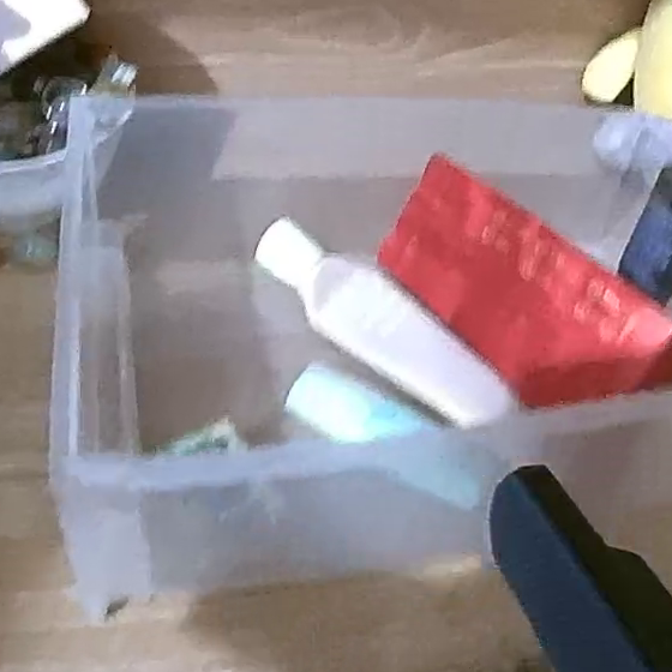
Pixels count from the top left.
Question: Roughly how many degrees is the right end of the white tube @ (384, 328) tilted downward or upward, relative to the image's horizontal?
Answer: down by 39°

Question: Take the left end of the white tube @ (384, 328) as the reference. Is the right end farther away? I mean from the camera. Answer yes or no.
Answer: no

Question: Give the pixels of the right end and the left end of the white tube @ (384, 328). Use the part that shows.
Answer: (503, 424) and (263, 233)

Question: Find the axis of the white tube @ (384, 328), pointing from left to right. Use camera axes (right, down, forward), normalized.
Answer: x=0.73, y=0.60, z=-0.32

